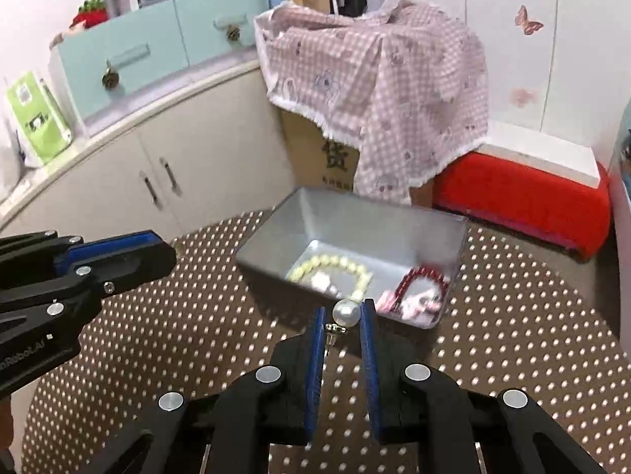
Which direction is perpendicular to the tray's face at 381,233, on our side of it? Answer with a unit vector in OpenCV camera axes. (-0.49, 0.65, -0.58)
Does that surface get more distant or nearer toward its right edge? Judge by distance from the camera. nearer
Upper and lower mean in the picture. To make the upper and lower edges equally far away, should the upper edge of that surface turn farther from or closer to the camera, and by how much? turn it farther from the camera by 44°
